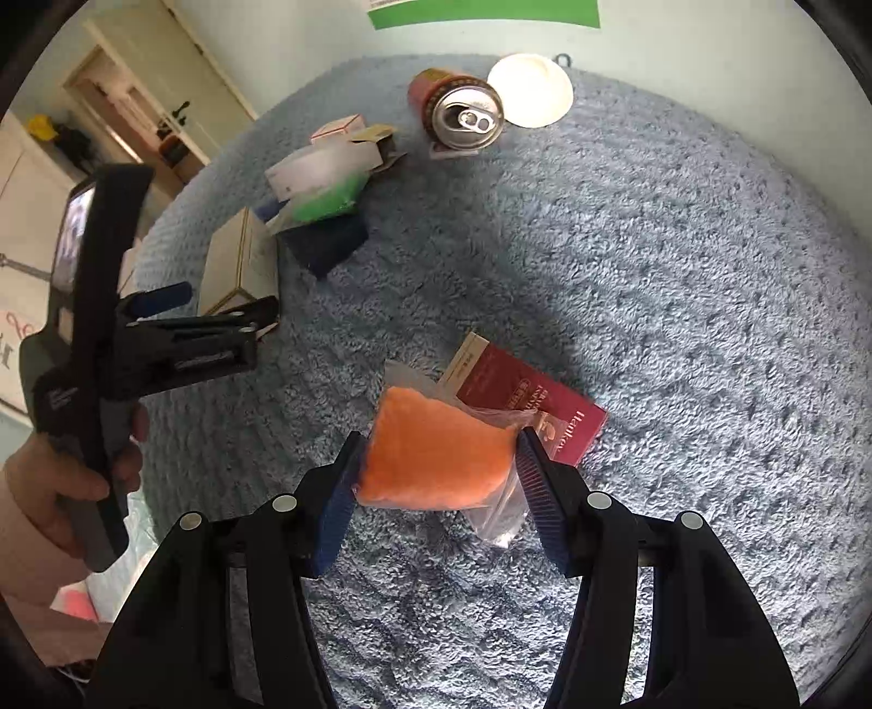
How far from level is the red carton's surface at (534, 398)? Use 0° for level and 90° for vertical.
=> 10°
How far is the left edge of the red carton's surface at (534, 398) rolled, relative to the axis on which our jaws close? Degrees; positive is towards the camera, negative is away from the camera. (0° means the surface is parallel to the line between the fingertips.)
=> -17
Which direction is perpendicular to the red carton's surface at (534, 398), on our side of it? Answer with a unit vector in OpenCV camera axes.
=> (-0.30, -0.21, -0.93)
